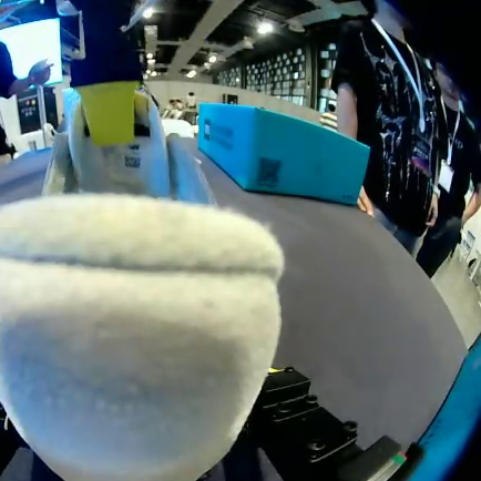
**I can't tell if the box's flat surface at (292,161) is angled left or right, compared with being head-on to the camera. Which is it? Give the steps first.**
Normal (right, down, forward): x=0.33, y=0.57, z=-0.76
Result: Right.

